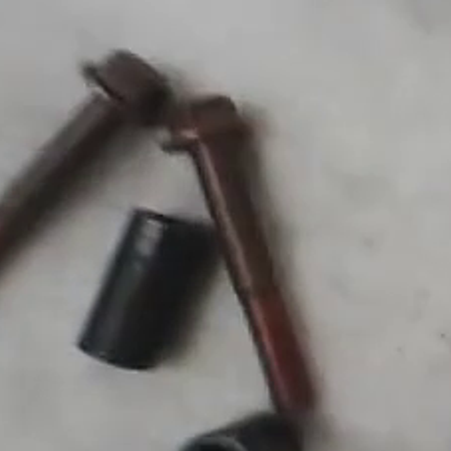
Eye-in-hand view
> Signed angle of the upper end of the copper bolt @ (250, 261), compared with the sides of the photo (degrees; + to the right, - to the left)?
-17
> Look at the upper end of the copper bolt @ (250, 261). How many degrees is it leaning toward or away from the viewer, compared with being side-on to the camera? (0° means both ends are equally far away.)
6 degrees away from the viewer
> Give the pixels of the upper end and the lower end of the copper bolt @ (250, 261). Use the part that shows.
(200, 98) and (298, 417)
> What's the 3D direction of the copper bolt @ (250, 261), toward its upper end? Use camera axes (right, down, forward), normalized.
[-0.27, -0.95, 0.14]
